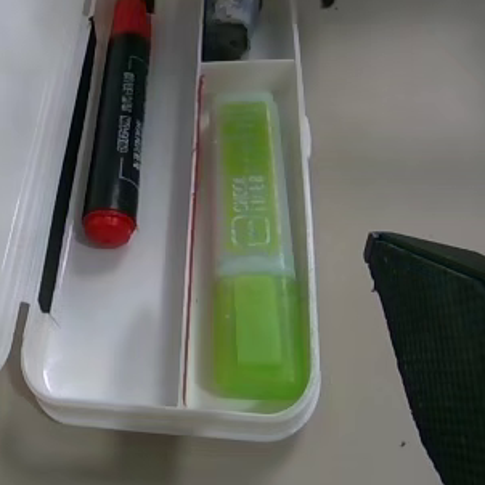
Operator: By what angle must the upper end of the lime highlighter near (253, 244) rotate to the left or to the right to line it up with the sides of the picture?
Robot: Turn it to the right by 3 degrees
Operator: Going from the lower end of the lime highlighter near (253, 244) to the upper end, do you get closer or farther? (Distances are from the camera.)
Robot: Farther
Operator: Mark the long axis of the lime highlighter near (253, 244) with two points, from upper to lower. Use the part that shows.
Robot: (244, 92) and (261, 401)
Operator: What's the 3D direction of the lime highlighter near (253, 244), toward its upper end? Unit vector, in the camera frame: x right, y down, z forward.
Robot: [-0.03, -0.85, 0.53]
